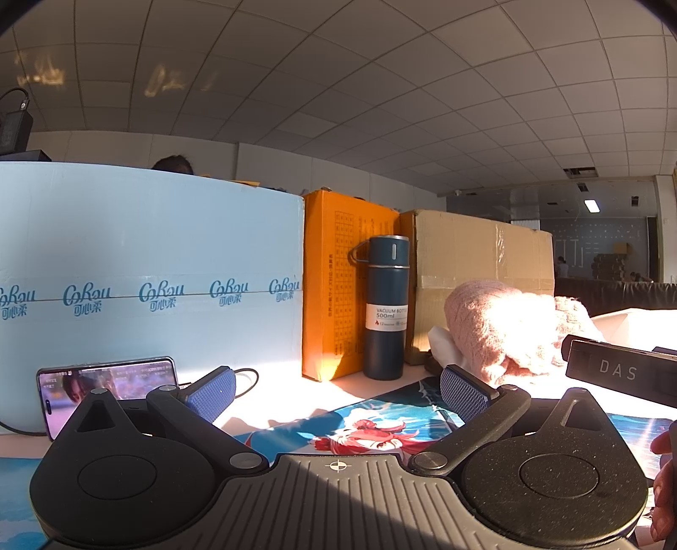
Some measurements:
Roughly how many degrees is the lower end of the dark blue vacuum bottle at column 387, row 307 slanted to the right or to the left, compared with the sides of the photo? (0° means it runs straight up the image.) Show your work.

Ends: lower column 381, row 379; upper column 390, row 235
Result: Left by 4°.

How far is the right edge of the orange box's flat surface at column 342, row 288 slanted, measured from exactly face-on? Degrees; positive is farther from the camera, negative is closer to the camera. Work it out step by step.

Normal (right, down, forward): [0.69, -0.01, -0.73]
Result: 44

